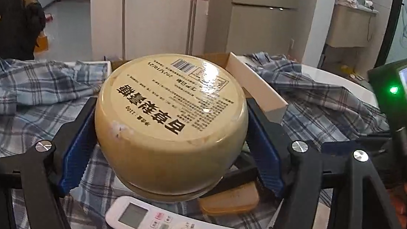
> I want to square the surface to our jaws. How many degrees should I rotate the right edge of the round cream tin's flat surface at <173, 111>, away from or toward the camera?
turn it 1 deg toward the camera
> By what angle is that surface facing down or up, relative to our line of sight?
43 deg up
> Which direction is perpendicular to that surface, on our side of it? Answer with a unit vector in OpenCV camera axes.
x=0.12, y=-0.67, z=-0.73
